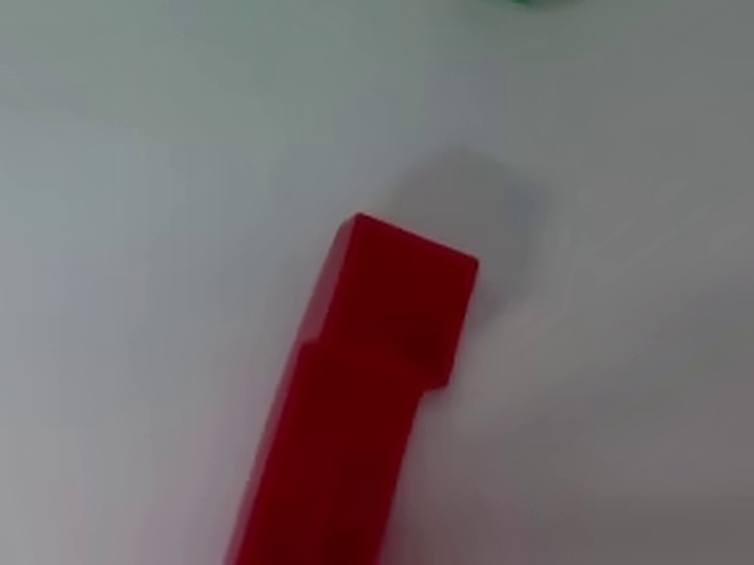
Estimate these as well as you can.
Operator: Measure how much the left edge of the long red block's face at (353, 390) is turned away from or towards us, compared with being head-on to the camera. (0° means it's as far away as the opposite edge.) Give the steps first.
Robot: Normal (right, down, forward): [0.15, -0.04, -0.99]
Result: 8° towards
